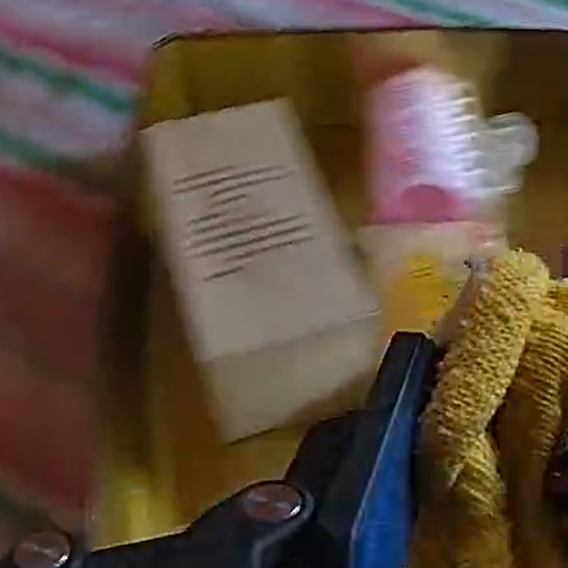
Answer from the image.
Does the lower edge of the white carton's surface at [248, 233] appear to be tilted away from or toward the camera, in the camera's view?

Toward

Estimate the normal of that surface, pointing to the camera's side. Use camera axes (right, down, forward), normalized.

x=-0.04, y=-0.59, z=-0.81

